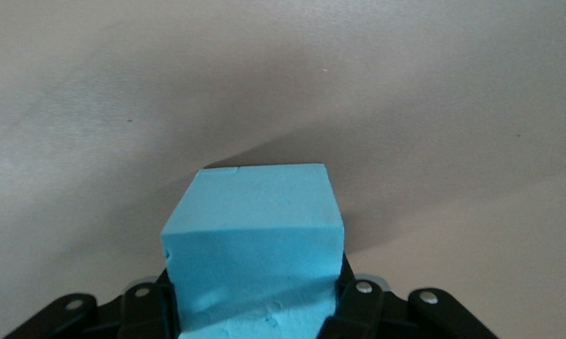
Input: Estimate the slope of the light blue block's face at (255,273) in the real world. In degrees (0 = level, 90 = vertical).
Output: 3°
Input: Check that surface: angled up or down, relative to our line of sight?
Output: Down
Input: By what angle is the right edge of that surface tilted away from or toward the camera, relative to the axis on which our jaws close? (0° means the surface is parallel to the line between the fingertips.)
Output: 1° away
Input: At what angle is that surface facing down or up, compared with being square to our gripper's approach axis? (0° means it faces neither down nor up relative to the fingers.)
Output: 6° down
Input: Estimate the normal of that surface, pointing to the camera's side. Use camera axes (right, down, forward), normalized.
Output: [0.02, 0.33, -0.94]
